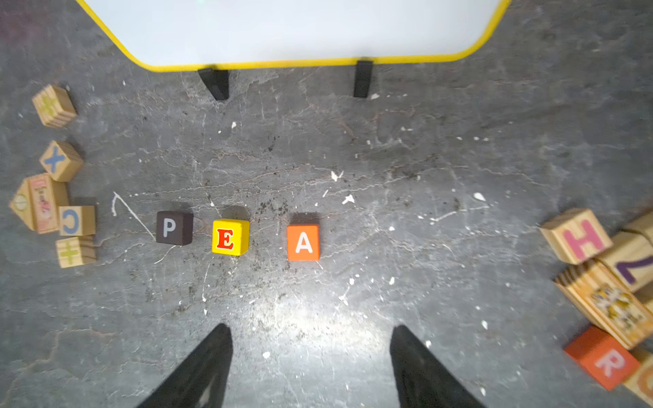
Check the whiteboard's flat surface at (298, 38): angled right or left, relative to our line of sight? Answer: Left
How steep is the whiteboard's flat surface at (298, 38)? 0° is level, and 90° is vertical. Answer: 67°
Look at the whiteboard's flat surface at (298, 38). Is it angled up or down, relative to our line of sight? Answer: Down
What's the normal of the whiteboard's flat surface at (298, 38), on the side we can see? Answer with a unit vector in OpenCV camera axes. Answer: (-0.09, 0.93, -0.35)
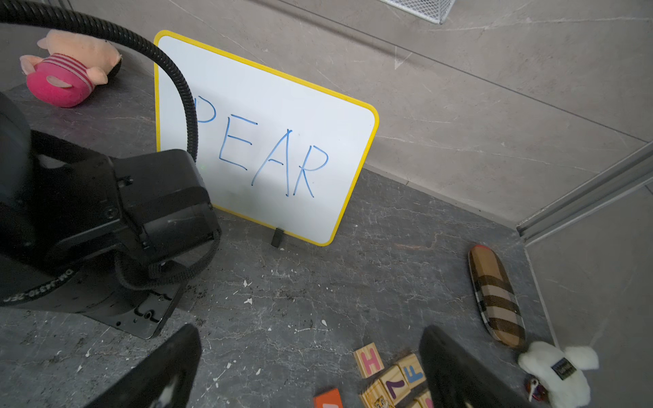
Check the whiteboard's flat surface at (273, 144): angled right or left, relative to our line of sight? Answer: Left
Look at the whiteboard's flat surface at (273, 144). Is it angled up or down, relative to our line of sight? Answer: Down
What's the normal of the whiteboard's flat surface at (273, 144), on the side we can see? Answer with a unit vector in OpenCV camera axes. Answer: (-0.11, 0.44, -0.89)
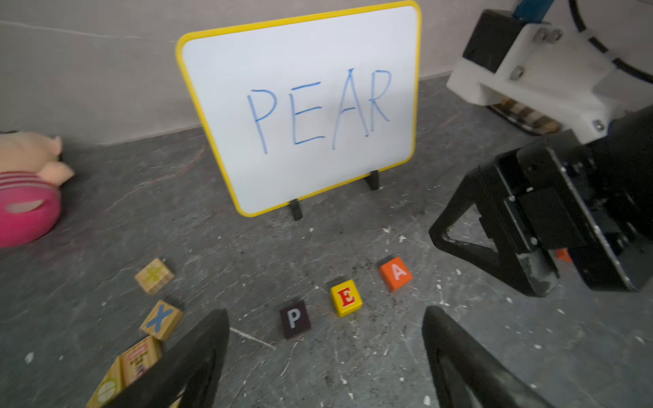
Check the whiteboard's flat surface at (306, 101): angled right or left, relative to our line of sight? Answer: Right
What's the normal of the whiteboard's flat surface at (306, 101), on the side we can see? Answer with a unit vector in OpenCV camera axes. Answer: (0.37, 0.46, -0.81)
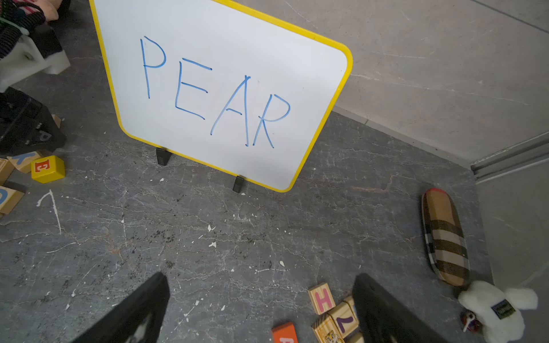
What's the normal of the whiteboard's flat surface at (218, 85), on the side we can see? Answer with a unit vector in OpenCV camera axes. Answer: (-0.15, 0.61, -0.77)
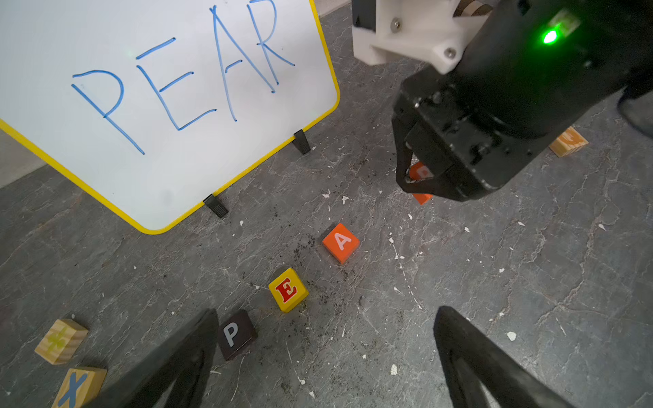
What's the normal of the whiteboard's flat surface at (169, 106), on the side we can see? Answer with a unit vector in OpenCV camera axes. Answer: (0.55, 0.43, -0.72)
